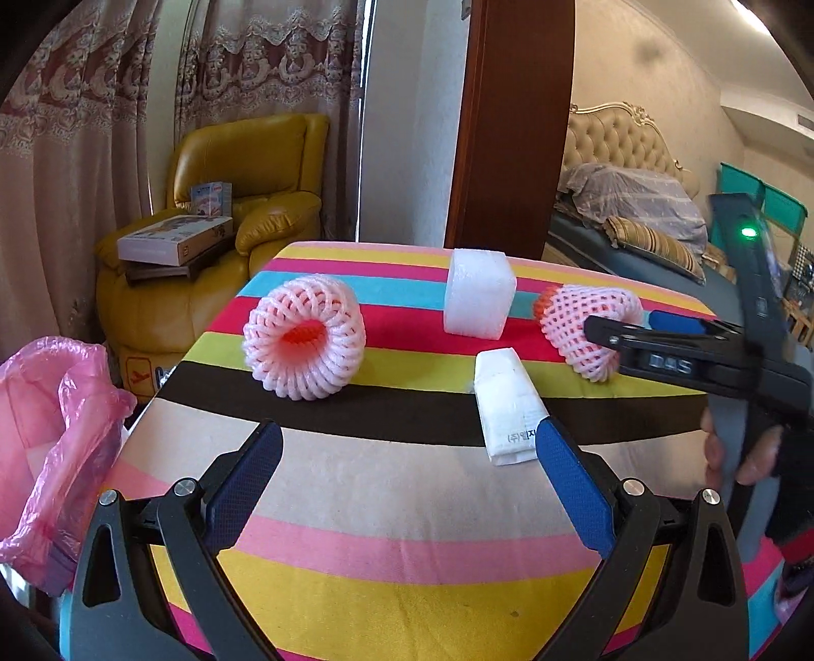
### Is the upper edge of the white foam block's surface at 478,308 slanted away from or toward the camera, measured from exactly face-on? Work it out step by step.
Normal (right, down, forward): (-0.10, 0.58, -0.81)
Result: toward the camera

